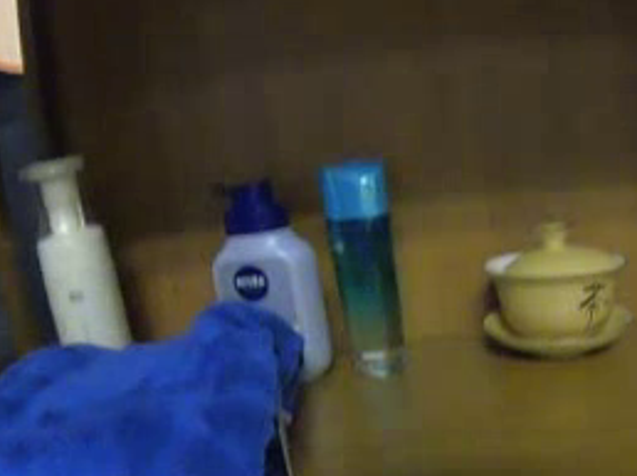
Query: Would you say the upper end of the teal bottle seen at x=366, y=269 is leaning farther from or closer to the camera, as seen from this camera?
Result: closer
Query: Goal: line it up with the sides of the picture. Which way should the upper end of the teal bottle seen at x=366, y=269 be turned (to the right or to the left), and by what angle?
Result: turn it 8° right
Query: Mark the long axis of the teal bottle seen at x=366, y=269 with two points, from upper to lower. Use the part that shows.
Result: x=350, y=161 and x=382, y=377
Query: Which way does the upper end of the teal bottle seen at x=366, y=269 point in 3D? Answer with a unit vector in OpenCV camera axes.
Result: (-0.15, -0.96, -0.24)
